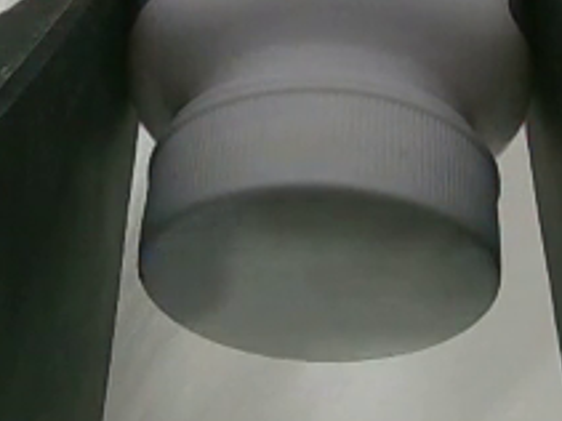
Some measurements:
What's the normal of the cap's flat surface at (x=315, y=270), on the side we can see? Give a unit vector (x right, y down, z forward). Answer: x=-0.06, y=0.86, z=-0.51
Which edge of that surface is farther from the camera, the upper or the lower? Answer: lower
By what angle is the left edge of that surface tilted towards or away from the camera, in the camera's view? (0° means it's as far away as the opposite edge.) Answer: away by 4°
